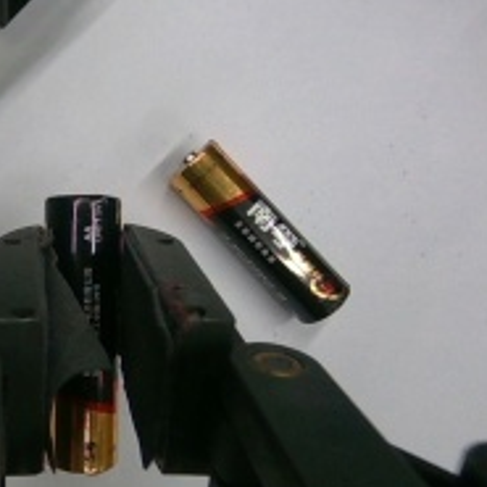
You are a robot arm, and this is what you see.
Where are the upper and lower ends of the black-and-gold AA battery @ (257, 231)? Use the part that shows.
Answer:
(188, 156) and (333, 312)
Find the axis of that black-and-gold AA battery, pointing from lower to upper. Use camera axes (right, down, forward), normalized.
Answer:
(-0.64, -0.74, -0.18)
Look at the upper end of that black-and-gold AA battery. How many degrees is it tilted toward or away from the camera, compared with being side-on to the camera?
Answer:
10° toward the camera
